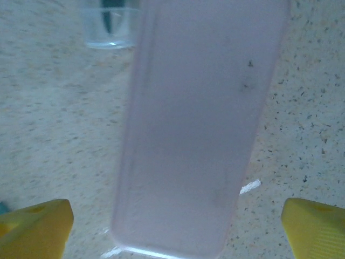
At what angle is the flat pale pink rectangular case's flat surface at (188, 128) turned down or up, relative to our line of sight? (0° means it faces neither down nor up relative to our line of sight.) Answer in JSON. {"direction": "down", "degrees": 8}
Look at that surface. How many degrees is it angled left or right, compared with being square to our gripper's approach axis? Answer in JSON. {"direction": "left", "degrees": 4}
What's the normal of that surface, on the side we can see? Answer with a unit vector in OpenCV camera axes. x=-0.08, y=0.14, z=-0.99
